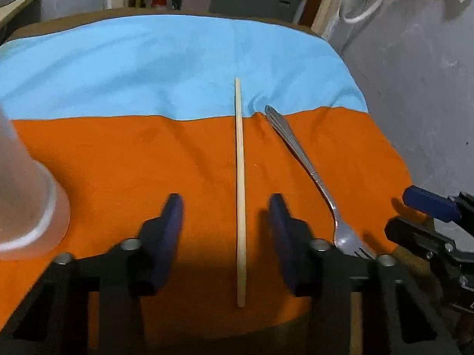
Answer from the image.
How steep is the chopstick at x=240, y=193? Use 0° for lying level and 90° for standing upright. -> 1°
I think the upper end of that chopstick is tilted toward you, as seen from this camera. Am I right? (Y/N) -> N
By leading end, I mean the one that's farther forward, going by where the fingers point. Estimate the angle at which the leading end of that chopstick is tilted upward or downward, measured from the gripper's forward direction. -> Upward by 34°
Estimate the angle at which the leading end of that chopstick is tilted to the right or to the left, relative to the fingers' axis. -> To the right by 2°
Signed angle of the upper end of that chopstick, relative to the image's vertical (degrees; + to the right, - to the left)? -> -1
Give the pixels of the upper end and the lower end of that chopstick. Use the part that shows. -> x=237, y=78 and x=241, y=307
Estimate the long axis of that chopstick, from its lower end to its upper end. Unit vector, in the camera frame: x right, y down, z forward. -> [-0.01, -0.85, 0.53]
